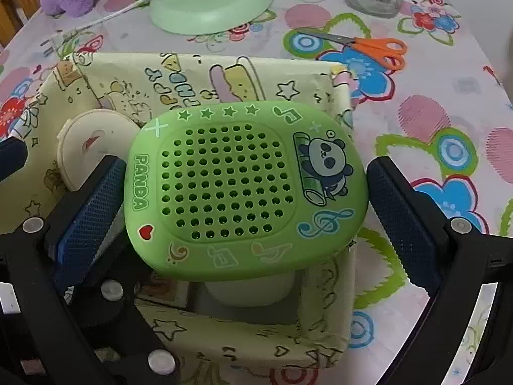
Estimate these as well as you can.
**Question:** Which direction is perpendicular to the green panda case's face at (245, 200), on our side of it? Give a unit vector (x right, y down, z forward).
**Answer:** x=0.06, y=-0.33, z=-0.94

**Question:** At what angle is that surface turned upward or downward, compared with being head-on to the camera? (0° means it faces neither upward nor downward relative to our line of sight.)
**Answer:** 18° up.

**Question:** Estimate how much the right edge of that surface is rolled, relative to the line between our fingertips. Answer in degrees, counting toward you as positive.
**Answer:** -2

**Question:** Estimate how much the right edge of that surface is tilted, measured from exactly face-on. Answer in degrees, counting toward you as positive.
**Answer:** -2

